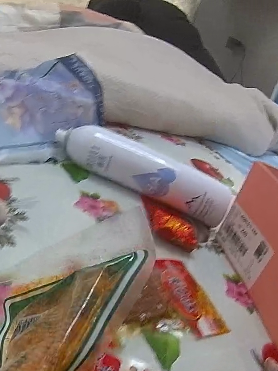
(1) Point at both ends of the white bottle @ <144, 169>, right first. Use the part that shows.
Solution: <228, 212> and <56, 134>
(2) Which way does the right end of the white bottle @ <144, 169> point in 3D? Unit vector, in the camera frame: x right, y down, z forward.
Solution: [0.91, 0.41, 0.02]
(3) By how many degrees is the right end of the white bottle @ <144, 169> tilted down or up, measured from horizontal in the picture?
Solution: 25° down.
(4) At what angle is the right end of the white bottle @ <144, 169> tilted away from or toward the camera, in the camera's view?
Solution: 1° away from the camera.
